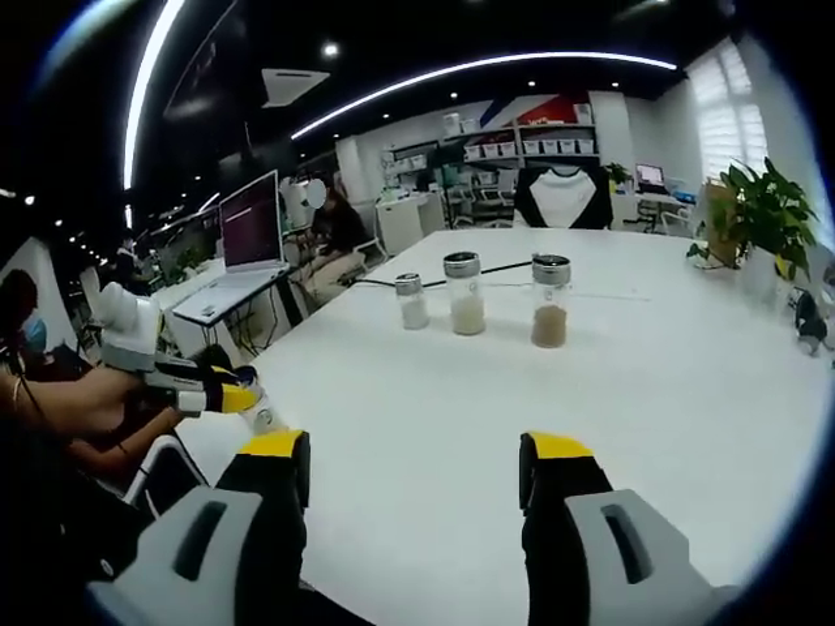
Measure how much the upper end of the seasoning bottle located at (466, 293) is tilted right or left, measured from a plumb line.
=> right by 1 degree
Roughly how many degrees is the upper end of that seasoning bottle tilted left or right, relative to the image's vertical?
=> left by 6 degrees
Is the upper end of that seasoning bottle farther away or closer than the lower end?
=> closer
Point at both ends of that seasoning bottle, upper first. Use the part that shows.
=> (461, 252) and (469, 334)
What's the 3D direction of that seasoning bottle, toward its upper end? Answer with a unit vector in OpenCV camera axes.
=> [-0.16, -0.89, -0.44]
